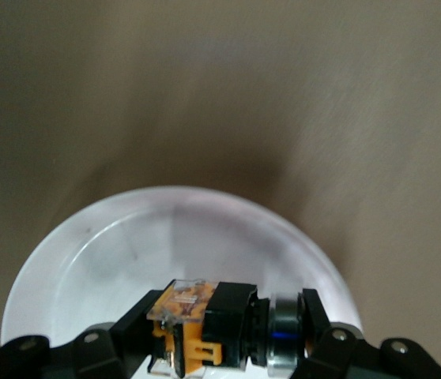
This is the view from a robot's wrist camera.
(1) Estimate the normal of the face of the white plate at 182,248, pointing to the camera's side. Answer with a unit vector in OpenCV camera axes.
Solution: [-0.13, 0.18, -0.97]
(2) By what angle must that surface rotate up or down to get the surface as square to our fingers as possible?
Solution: Turn it 4 degrees up
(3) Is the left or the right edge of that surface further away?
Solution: Left
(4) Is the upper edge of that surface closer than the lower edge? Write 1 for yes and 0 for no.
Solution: 1
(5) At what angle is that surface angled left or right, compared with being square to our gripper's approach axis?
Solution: 2 degrees left
